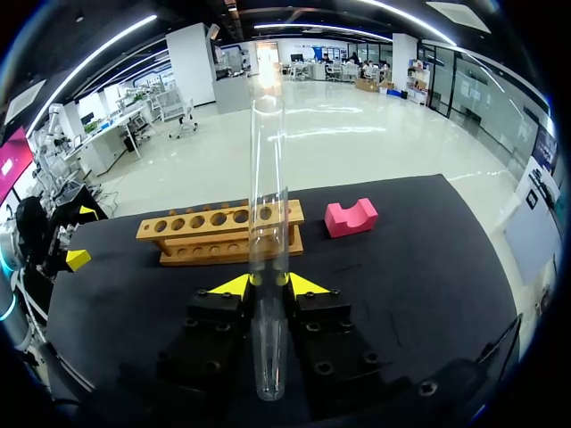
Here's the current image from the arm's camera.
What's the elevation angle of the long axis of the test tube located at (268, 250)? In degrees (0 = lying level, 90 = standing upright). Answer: 34 degrees
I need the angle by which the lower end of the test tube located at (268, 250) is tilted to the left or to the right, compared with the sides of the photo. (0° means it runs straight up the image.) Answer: 0 degrees
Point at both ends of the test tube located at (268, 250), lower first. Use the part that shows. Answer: (270, 400) and (269, 95)
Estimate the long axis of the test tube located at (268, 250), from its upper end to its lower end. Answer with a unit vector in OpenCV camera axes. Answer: (0.01, 0.99, -0.14)
